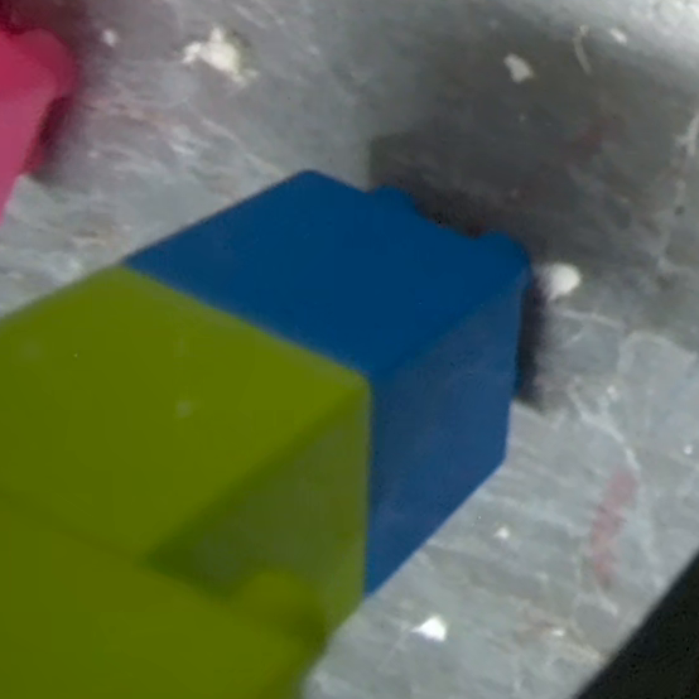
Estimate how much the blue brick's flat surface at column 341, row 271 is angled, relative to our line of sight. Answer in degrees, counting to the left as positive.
2

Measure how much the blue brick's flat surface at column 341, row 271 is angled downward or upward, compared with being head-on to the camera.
Up by 49°

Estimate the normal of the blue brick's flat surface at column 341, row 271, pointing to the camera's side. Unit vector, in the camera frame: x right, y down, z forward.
(-0.03, -0.71, -0.70)

